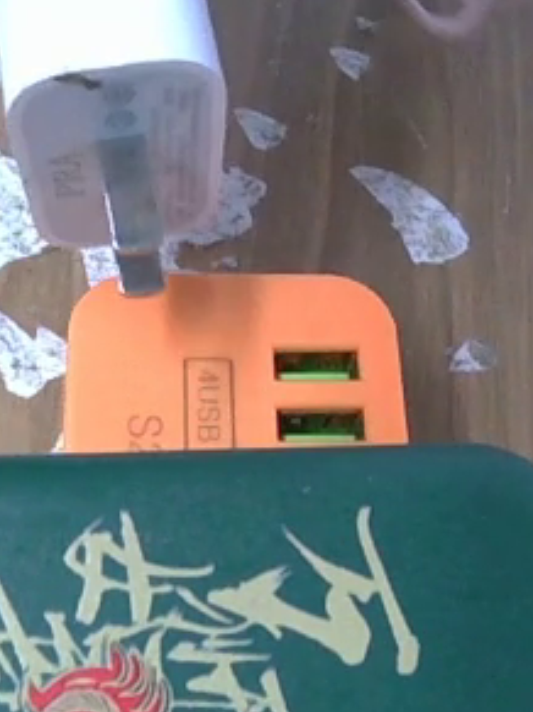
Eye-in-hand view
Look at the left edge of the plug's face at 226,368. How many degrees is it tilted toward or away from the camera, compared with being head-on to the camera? Toward by 5°.
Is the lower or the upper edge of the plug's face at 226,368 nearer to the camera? Lower.
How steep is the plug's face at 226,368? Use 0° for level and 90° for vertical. 1°.
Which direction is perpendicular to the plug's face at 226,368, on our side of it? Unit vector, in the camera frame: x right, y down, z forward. (0.11, -0.42, -0.90)
